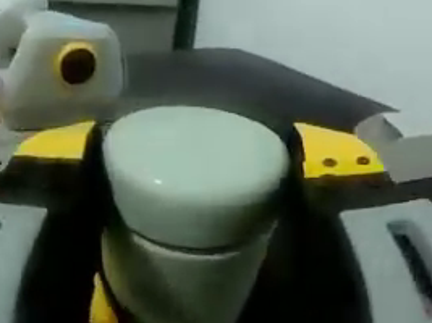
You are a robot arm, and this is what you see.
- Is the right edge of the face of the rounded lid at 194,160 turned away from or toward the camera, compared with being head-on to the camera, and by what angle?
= away by 3°
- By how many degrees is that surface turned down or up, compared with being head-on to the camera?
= up by 51°
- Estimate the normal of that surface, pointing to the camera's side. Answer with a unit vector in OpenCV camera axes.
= x=0.06, y=-0.77, z=-0.63
